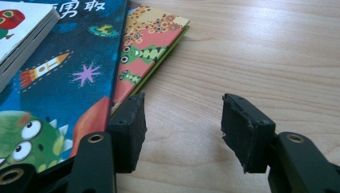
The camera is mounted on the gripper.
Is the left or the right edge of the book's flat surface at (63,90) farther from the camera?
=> the left edge
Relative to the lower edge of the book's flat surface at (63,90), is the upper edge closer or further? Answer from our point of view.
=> further
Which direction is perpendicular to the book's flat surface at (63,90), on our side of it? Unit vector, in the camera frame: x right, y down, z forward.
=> (-0.13, -0.48, -0.87)
